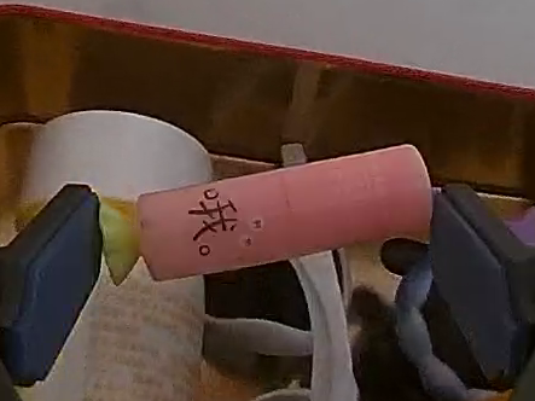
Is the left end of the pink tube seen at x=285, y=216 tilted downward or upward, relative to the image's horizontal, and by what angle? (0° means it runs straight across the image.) 10° downward
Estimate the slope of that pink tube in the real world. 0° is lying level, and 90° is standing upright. 9°
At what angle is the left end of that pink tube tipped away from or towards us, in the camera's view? 6° towards us
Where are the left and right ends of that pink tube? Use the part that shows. x=139, y=238 and x=431, y=189
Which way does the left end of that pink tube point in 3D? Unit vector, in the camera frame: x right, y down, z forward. [-0.98, 0.16, -0.09]
